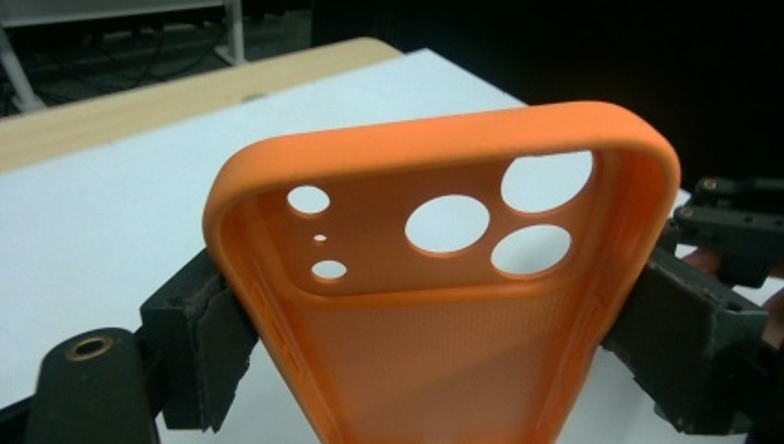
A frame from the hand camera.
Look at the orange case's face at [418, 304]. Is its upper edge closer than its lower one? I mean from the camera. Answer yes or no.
Yes
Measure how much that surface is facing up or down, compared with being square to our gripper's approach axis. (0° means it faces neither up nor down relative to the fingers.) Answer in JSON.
{"direction": "down", "degrees": 17}
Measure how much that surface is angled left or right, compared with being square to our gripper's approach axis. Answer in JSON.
{"direction": "right", "degrees": 1}
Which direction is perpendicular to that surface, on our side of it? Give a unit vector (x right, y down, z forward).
x=0.01, y=0.58, z=-0.82
